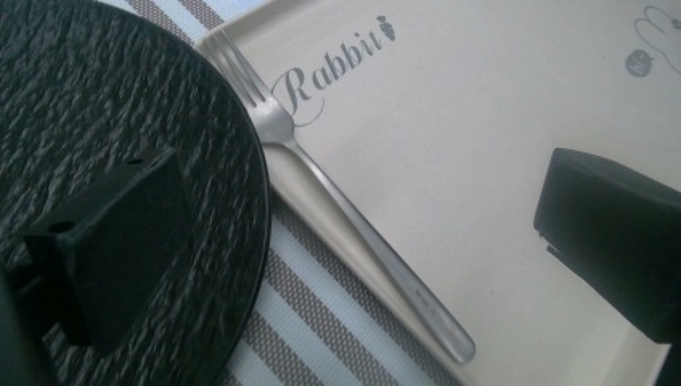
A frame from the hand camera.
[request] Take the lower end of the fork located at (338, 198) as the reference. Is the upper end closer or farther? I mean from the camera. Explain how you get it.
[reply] Ends: upper (205, 38); lower (471, 358)
Axis, lower to upper (right, down, forward): [-0.63, -0.75, 0.18]
Result: Farther
